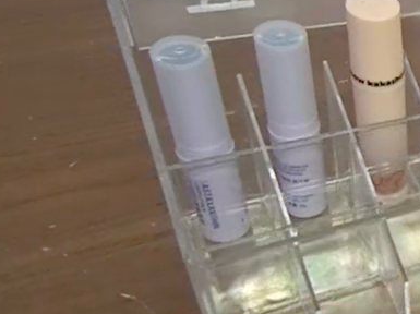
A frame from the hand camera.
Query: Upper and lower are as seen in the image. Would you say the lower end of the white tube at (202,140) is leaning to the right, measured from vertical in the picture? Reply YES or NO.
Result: YES
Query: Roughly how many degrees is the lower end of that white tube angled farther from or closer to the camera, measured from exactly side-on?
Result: 38 degrees farther.
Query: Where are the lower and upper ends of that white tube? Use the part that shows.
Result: (228,241) and (173,35)
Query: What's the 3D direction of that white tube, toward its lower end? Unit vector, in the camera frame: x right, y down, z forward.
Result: (0.17, 0.76, 0.63)
